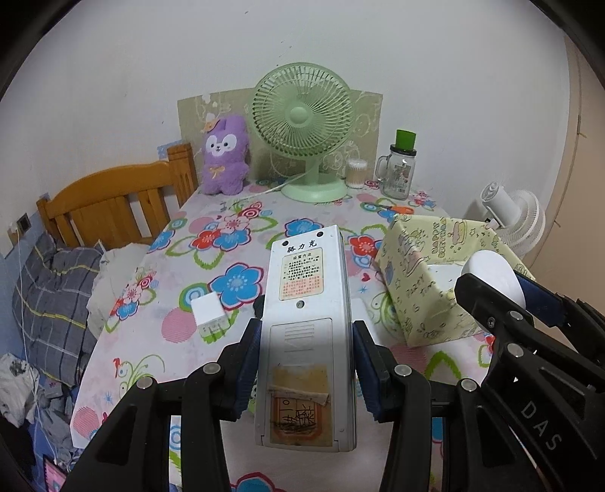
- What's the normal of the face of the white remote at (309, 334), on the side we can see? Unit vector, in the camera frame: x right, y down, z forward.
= (-0.34, -0.61, -0.71)
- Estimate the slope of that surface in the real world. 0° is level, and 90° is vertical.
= 24 degrees
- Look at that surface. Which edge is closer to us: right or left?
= right
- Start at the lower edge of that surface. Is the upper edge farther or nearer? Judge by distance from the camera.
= farther
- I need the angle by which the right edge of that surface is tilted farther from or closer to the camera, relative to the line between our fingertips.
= closer by 20 degrees
